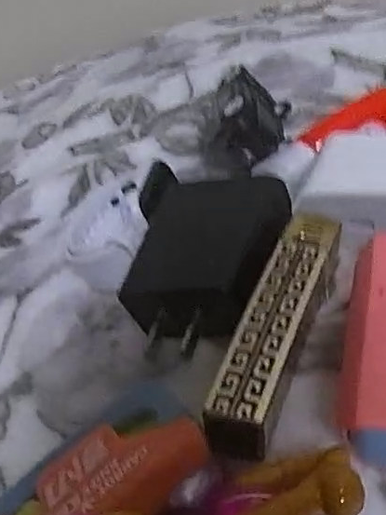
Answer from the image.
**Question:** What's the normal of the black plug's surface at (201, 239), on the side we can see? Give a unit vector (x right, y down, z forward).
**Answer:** (-0.38, -0.65, -0.66)

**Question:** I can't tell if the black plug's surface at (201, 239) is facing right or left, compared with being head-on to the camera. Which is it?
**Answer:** left

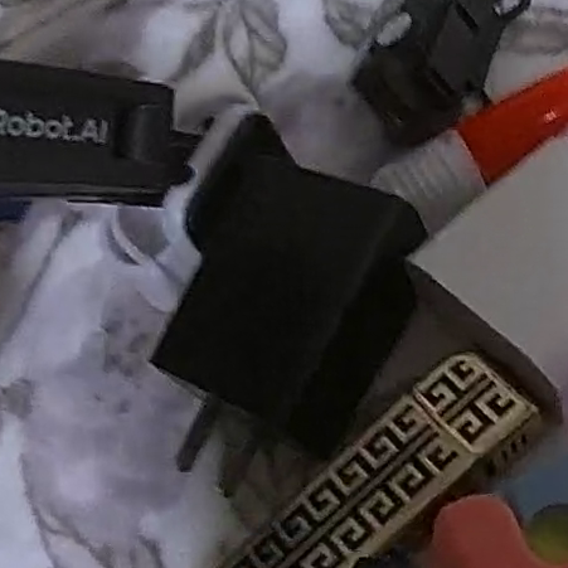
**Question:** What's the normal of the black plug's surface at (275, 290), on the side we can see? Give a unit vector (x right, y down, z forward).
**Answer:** (-0.41, -0.41, -0.81)

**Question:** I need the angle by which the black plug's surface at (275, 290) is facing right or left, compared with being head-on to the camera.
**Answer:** 27 degrees left

